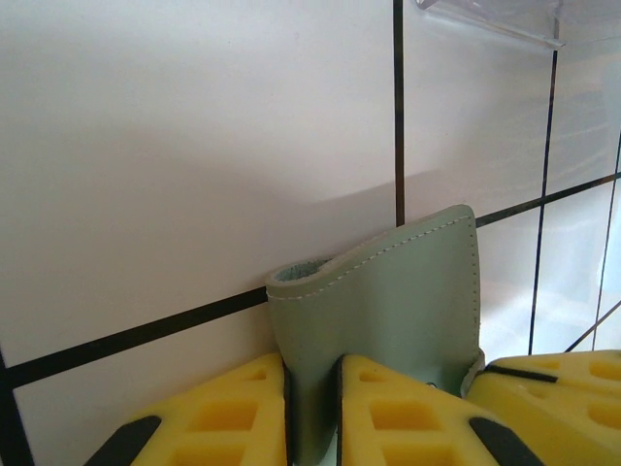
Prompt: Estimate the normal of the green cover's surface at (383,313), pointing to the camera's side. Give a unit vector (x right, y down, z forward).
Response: (0.58, 0.14, -0.80)

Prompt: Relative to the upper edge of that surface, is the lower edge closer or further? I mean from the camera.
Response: further

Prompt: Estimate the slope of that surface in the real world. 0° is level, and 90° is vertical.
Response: 2 deg

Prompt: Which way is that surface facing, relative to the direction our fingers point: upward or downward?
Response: up

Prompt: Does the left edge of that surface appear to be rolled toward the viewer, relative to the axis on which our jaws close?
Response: yes

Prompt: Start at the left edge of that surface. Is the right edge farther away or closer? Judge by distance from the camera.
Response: farther away

